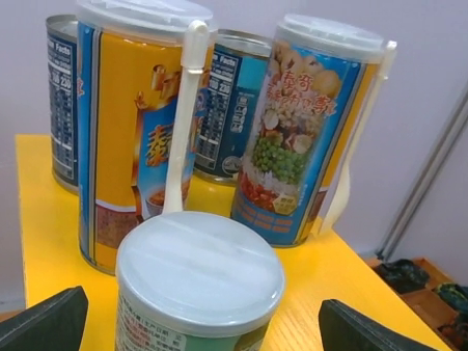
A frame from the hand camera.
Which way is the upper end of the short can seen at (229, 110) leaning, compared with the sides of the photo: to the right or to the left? right
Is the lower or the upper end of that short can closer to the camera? upper
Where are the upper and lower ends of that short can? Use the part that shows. (249, 33) and (211, 180)
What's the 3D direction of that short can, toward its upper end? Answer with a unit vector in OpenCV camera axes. x=0.25, y=-0.87, z=-0.43
